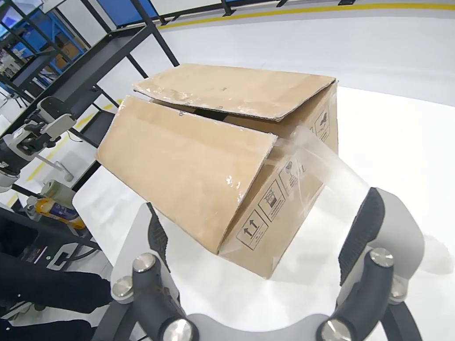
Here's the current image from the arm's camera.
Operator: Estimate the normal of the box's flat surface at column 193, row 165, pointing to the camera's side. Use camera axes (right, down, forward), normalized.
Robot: x=-0.57, y=-0.33, z=-0.75
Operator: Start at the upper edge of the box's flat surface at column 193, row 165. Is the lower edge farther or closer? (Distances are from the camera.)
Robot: Closer
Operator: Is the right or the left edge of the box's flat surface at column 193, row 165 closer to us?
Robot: Right
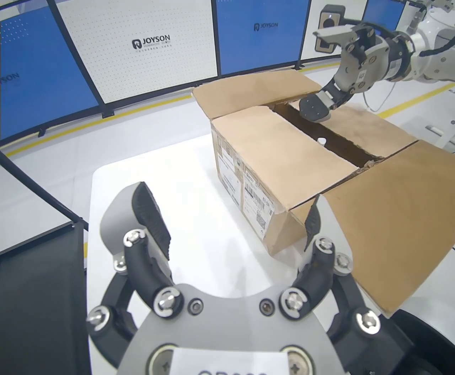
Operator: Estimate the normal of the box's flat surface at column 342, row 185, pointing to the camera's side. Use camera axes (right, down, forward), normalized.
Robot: x=-0.05, y=-0.64, z=-0.76
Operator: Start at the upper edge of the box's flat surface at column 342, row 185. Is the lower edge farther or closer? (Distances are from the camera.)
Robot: Closer
